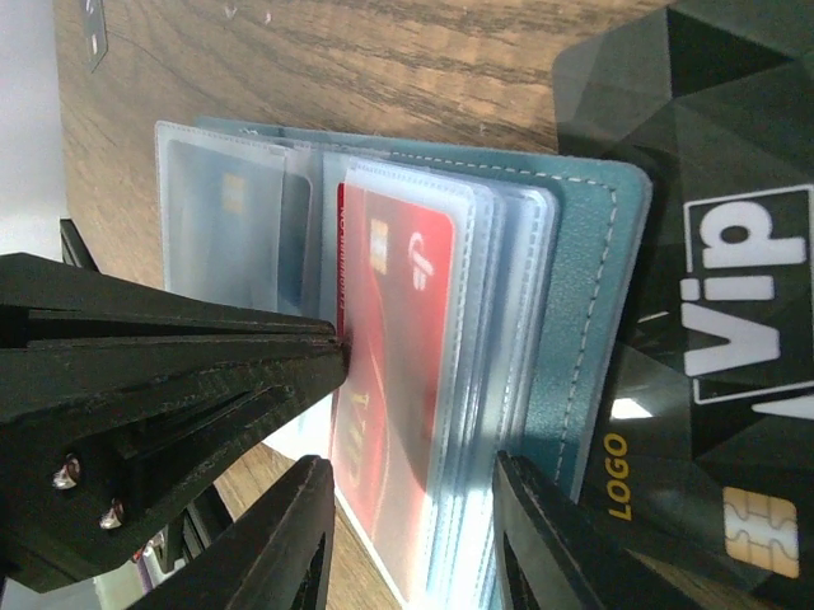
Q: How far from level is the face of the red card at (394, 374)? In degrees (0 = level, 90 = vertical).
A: 11°.
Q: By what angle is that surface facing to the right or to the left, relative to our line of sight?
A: 62° to the left.
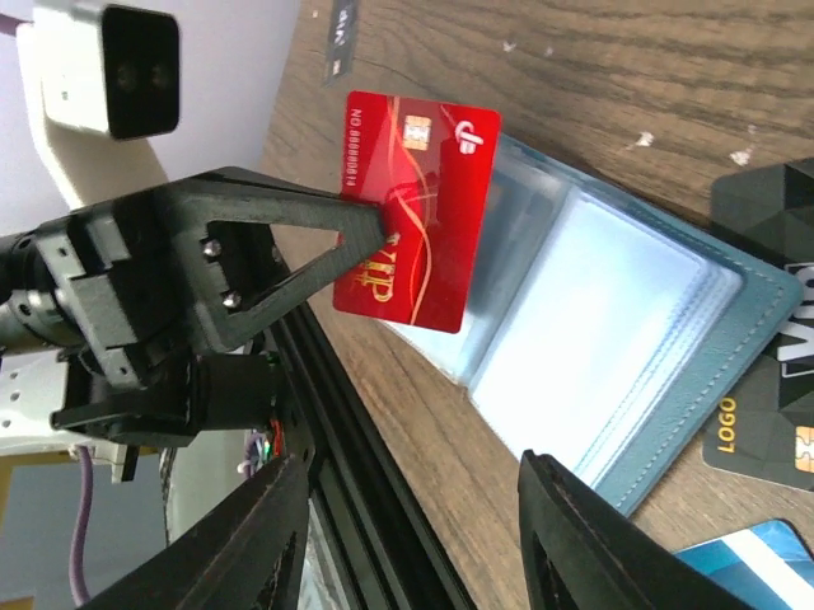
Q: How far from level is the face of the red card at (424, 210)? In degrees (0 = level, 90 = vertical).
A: 50°.
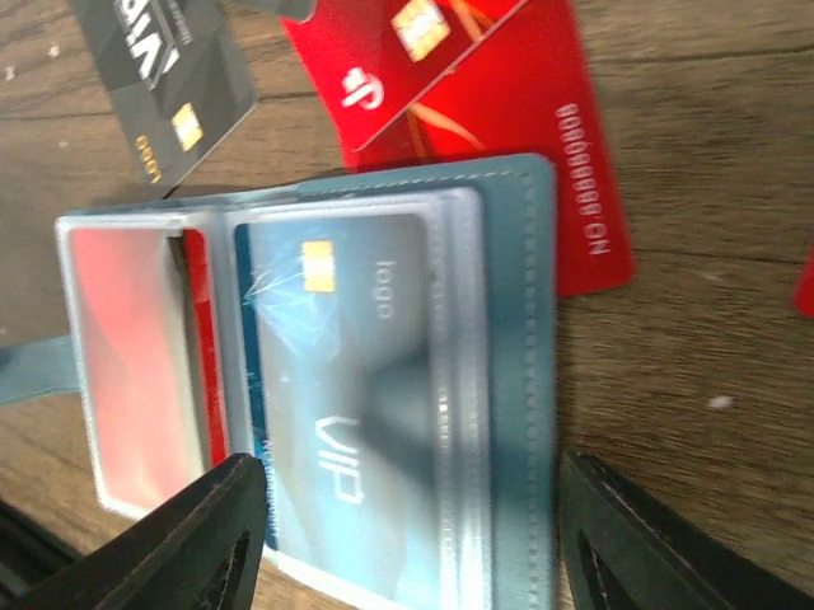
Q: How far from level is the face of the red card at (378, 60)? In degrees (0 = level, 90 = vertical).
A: 1°.
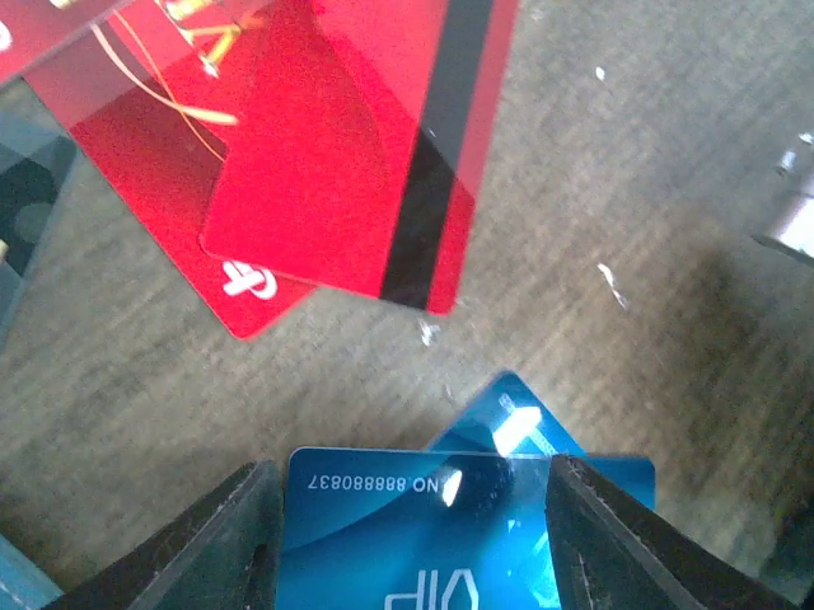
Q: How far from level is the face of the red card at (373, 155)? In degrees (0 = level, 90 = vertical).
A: 0°.
